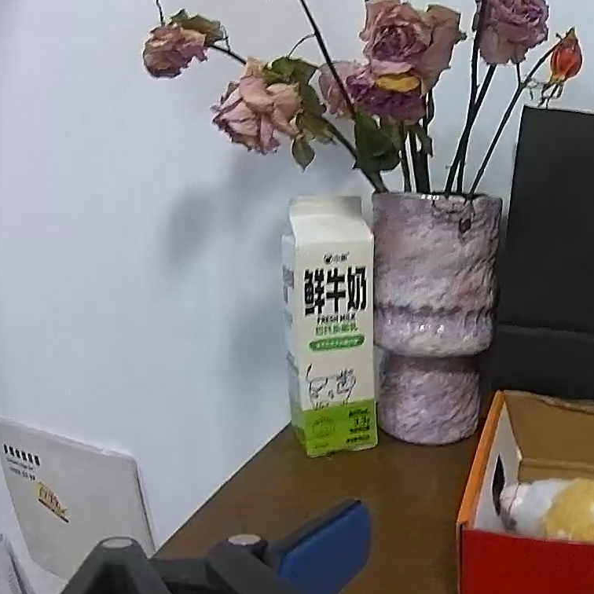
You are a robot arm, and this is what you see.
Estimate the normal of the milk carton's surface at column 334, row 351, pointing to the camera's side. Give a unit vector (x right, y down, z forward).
(0.19, 0.17, -0.97)

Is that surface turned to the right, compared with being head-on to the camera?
Yep

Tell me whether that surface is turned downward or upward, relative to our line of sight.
Downward

